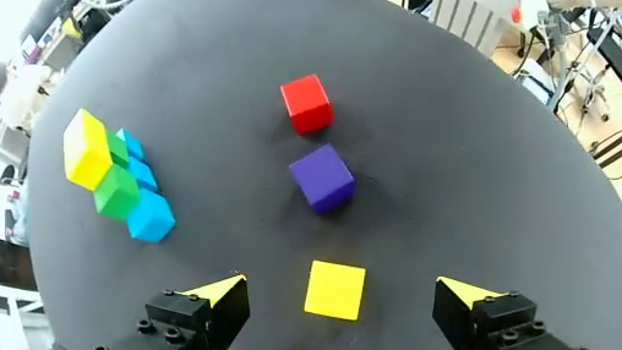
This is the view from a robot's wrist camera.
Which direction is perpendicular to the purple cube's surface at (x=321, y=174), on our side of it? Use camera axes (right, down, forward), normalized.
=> x=-0.16, y=-0.37, z=-0.91
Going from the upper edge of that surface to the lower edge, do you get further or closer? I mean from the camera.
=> Closer
